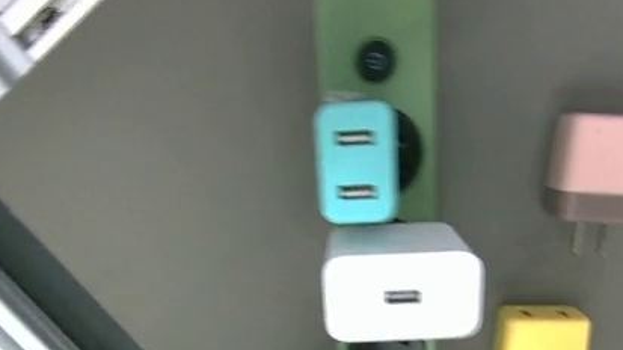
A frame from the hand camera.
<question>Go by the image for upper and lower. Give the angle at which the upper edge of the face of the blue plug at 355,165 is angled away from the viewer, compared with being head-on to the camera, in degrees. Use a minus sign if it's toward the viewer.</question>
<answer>-3</answer>
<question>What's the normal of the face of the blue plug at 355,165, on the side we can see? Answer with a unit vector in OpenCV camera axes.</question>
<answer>x=-0.06, y=0.07, z=-1.00</answer>
